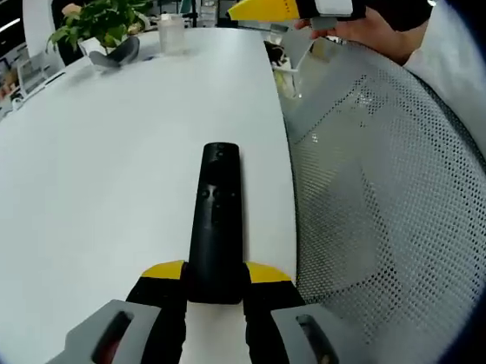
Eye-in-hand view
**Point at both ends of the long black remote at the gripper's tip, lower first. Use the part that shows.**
216,303 and 219,143

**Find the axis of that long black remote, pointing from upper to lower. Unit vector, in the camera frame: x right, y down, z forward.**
[0.07, 0.78, -0.62]

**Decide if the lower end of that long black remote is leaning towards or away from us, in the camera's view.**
towards us

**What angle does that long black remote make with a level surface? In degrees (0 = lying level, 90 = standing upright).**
2 degrees

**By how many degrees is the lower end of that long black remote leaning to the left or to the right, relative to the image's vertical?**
to the left by 1 degree

